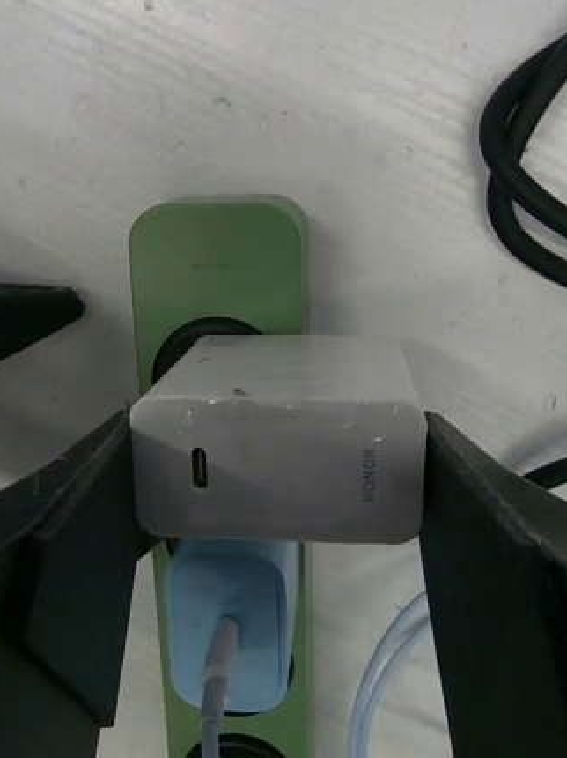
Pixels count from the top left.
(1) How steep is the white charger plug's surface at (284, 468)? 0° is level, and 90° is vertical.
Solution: 3 degrees
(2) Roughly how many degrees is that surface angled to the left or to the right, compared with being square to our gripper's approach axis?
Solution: left by 7 degrees
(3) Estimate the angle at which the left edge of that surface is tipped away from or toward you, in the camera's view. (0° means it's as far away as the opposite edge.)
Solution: away by 6 degrees
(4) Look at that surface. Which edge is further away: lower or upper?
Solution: lower
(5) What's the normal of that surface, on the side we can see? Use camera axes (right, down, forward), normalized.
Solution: x=-0.10, y=0.25, z=-0.96
